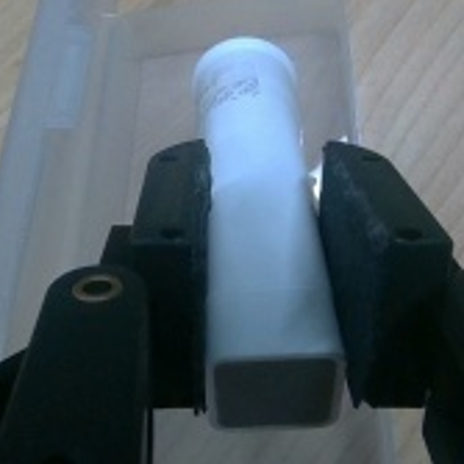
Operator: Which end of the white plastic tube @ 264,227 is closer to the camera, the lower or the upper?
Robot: Lower
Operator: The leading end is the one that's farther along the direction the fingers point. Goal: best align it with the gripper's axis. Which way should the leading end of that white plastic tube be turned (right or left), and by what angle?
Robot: Turn it 1 degree left
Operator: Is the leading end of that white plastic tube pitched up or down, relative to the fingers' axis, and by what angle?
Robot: 29 degrees up
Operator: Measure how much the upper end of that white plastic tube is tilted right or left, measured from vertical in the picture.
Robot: 4 degrees left
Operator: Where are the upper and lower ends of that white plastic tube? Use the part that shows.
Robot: 251,38 and 277,427
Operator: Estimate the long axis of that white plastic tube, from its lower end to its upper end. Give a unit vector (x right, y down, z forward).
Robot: x=-0.02, y=-0.79, z=0.62
